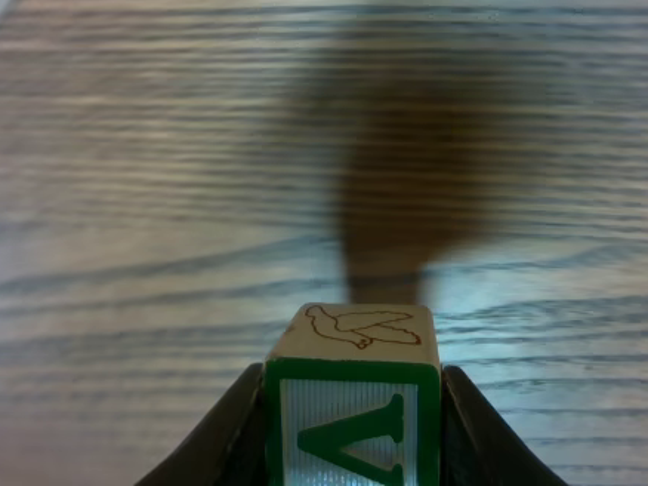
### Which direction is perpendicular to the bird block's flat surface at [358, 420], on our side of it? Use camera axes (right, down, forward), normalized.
x=-0.18, y=0.18, z=-0.97

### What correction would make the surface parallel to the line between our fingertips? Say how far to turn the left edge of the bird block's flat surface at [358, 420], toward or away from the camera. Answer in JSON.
{"turn": "toward", "degrees": 7}

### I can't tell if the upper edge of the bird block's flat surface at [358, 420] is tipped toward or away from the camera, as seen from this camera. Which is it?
Toward.

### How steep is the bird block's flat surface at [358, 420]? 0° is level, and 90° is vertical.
12°.

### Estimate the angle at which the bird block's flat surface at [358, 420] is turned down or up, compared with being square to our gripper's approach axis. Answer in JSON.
{"direction": "up", "degrees": 17}

